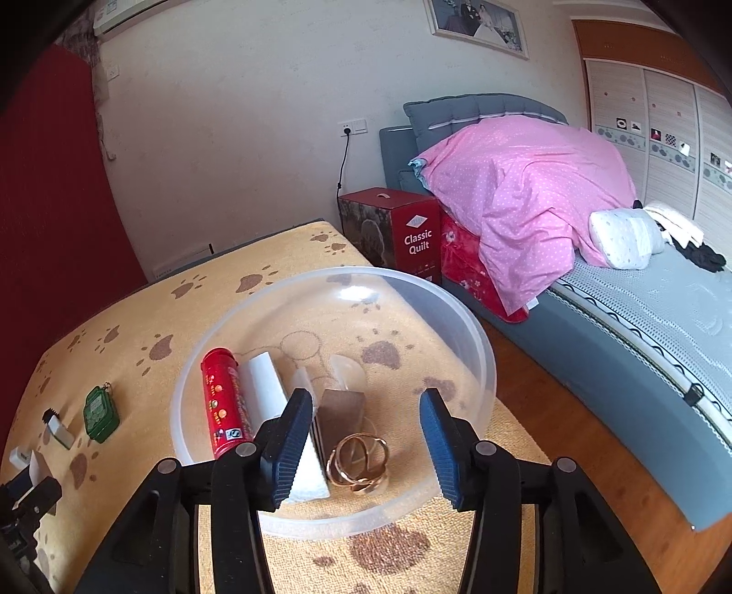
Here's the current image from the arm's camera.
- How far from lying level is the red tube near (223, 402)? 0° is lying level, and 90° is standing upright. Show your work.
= Ends: upper (216, 347); lower (234, 456)
Axis, lower to upper (right, down, forward): (-0.46, -0.48, 0.75)
Up: (-0.12, -0.81, -0.57)
Result: 1 deg.
